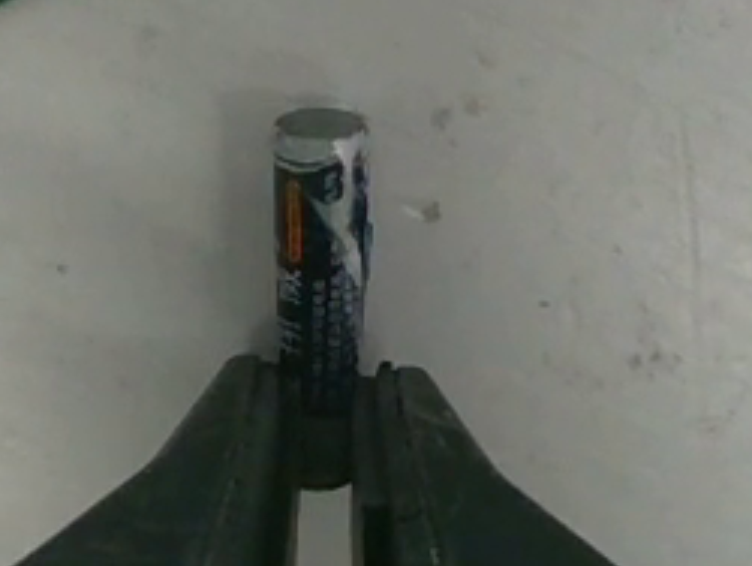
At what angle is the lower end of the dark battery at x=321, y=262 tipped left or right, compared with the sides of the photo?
Right by 1 degree.
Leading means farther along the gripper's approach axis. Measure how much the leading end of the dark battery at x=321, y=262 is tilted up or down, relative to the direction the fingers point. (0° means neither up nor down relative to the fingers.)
Up by 62 degrees.
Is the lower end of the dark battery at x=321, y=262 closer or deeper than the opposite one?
Deeper.
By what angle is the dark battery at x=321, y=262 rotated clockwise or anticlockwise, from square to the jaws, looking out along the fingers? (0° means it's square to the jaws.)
0 degrees.
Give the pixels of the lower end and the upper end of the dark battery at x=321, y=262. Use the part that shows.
x=322, y=417 and x=319, y=109
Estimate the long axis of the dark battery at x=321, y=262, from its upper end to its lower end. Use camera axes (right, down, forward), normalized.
x=-0.01, y=0.91, z=0.41
